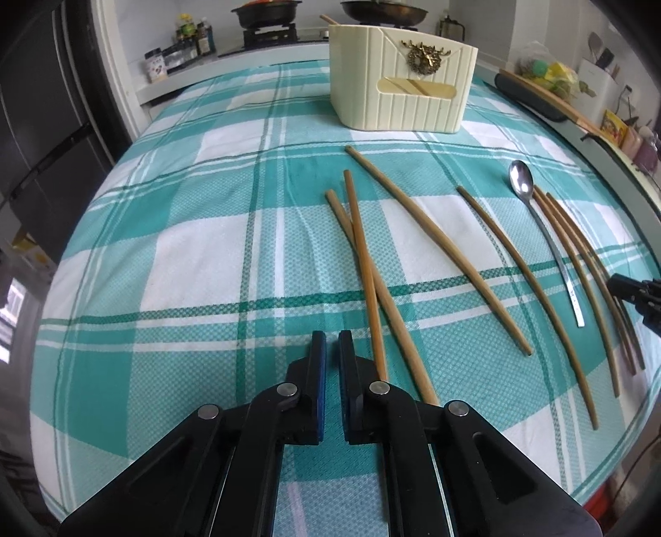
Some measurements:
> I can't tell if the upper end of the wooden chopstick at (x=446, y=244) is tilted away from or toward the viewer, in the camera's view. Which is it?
away
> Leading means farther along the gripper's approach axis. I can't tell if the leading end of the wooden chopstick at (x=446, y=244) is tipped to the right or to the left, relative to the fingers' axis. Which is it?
left
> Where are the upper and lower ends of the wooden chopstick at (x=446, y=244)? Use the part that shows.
(x=345, y=146) and (x=529, y=355)
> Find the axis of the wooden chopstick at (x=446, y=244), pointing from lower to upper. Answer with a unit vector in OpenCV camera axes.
x=-0.45, y=-0.73, z=0.51
